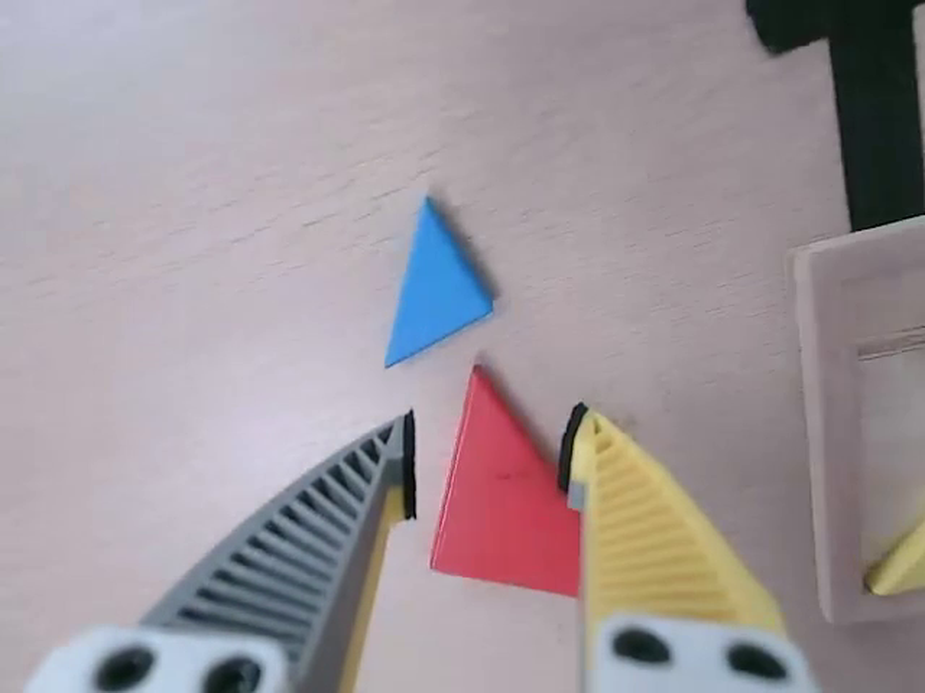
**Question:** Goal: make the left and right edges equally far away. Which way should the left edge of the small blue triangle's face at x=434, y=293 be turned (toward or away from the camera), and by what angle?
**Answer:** Turn it 8 degrees toward the camera.

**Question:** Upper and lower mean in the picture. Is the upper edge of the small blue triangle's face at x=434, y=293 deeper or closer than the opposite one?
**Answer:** Closer.

